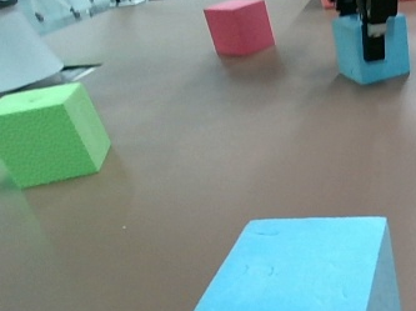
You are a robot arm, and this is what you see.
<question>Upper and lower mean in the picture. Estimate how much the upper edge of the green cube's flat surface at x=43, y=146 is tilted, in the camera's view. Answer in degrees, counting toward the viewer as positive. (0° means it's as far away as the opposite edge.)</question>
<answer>24</answer>
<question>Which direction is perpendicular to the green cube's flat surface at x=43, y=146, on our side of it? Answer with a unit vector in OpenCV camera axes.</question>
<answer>(0.00, 0.39, -0.92)</answer>
